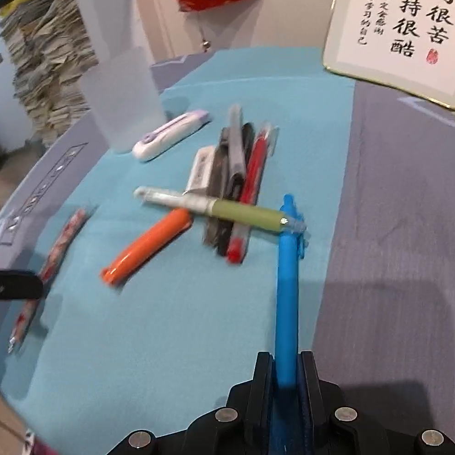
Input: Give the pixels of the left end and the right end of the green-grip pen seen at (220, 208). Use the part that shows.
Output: (134, 191) and (305, 230)
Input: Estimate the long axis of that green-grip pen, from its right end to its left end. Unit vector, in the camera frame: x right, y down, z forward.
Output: [-0.86, -0.23, 0.46]
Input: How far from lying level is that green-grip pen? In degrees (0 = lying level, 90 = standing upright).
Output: 0 degrees
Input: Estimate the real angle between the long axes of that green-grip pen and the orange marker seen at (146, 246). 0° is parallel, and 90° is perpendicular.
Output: 71 degrees
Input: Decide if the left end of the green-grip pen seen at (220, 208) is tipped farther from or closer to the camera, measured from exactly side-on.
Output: farther
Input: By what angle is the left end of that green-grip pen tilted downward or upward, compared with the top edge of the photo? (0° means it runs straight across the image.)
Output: 13 degrees up
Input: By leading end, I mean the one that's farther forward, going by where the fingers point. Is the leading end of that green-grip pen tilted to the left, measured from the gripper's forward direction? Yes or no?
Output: yes
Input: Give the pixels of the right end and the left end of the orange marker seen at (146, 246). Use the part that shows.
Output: (189, 212) and (105, 283)
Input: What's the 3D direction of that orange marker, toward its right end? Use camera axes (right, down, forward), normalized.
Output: [0.73, -0.59, 0.35]
